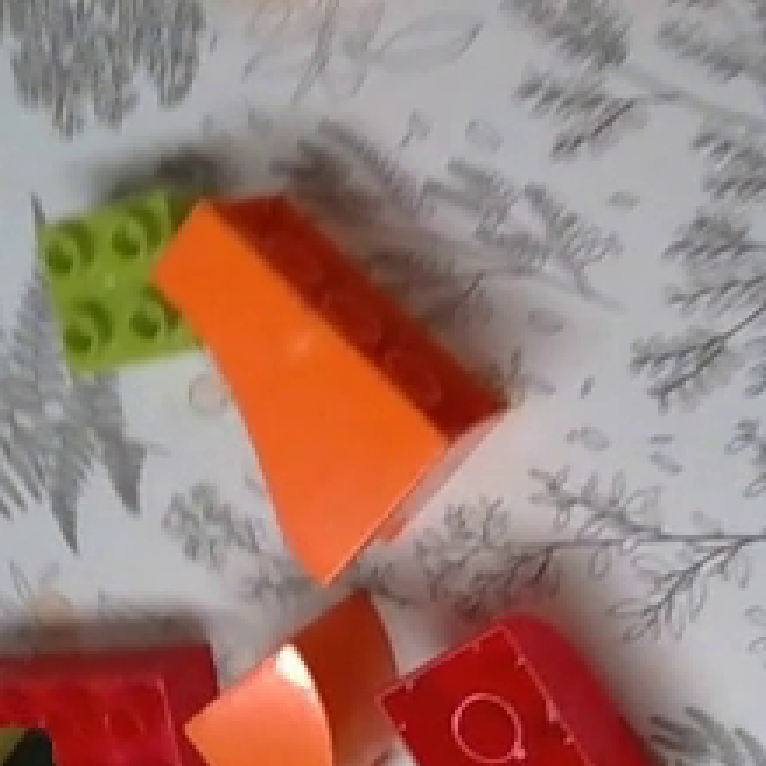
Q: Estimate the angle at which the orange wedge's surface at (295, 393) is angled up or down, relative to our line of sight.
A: 12 degrees down
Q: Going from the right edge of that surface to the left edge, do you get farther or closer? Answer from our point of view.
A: farther
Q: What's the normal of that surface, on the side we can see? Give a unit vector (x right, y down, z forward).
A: x=-0.41, y=0.18, z=-0.90
